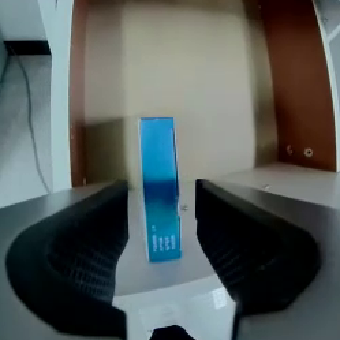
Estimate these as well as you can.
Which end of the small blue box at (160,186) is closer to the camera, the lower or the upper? Upper.
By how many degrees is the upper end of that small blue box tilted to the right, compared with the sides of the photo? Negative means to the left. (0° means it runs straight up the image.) -4
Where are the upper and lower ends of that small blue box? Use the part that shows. (155,117) and (166,262)
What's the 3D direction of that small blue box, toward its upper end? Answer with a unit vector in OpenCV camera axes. x=-0.07, y=-0.97, z=-0.25
